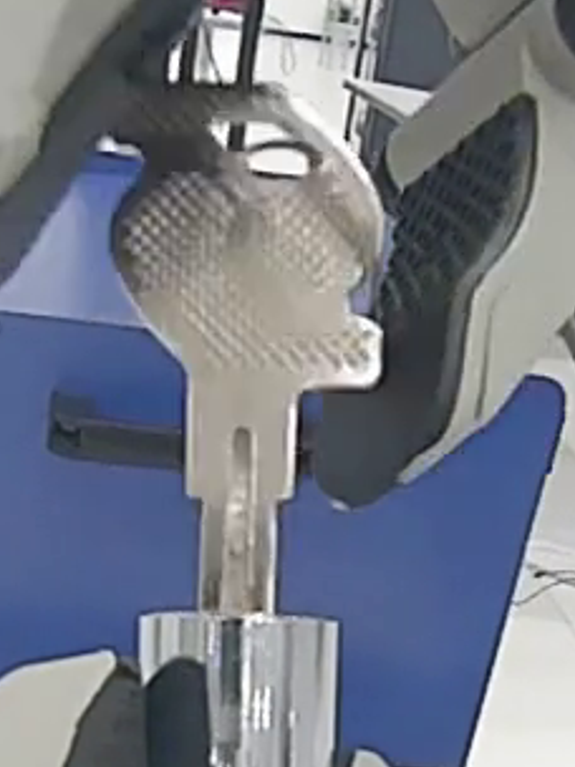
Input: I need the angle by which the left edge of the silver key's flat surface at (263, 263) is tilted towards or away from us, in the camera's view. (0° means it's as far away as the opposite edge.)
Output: towards us by 5 degrees
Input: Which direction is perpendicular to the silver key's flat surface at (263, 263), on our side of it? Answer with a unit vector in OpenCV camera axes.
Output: (0.11, -0.06, -0.99)
